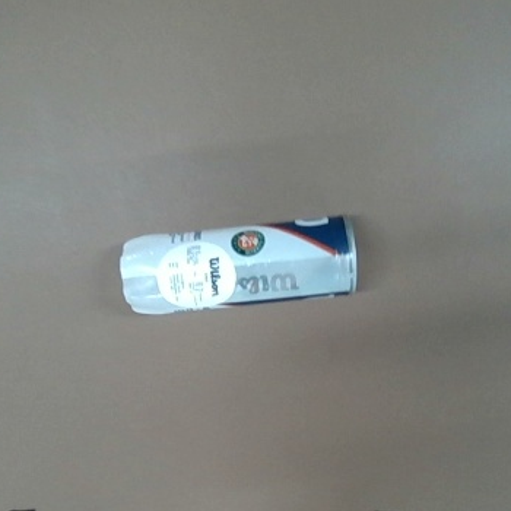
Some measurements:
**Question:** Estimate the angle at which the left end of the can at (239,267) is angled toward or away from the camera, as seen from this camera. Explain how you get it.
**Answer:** Ends: left (122,284); right (356,251)
Axis, right to left (right, down, forward): [-0.99, 0.14, 0.01]
Result: Away by 2°.

